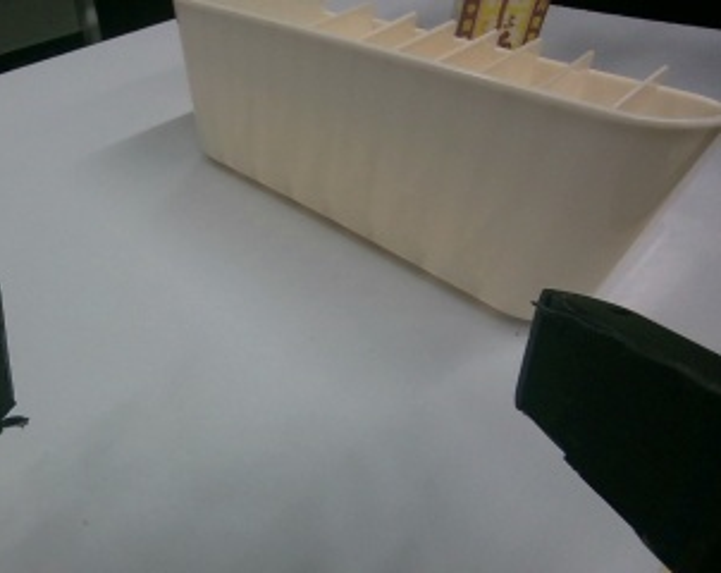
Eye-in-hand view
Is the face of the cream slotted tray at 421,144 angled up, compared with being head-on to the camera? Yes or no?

No

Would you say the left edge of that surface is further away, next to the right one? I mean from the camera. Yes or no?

Yes

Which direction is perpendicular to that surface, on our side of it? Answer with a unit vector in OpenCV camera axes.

[-0.60, 0.57, -0.56]

